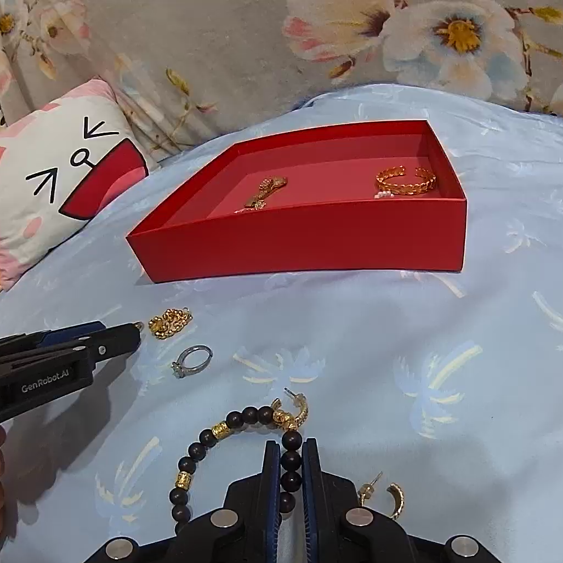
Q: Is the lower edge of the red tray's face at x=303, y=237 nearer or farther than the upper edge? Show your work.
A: Normal (right, down, forward): [-0.26, 0.63, -0.73]
Result: Farther.
